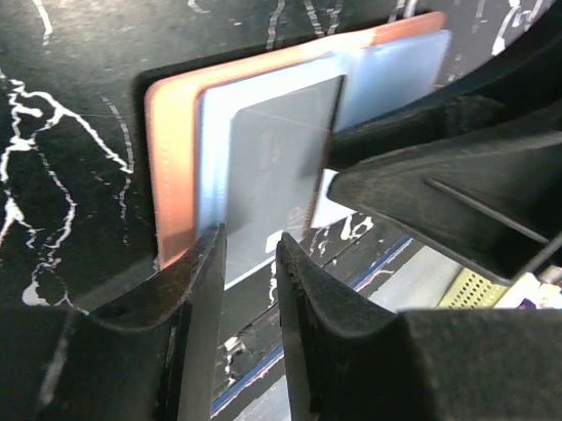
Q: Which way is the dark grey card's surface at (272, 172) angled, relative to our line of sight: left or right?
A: Right.
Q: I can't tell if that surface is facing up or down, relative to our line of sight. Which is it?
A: Down.
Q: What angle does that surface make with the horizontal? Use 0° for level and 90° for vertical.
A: 1°.
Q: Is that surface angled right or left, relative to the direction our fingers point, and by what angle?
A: 41° right.
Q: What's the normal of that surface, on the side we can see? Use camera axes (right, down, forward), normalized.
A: x=0.68, y=0.55, z=-0.48
